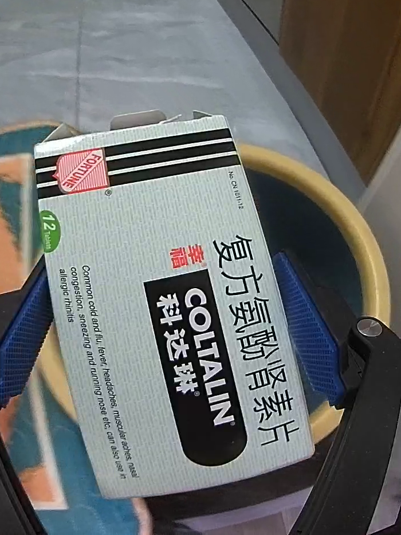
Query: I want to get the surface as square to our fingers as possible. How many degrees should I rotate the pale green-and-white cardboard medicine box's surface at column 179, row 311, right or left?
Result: turn it 3 degrees left
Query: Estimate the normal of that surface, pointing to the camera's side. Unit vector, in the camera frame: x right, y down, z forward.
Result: (0.12, -0.18, -0.98)
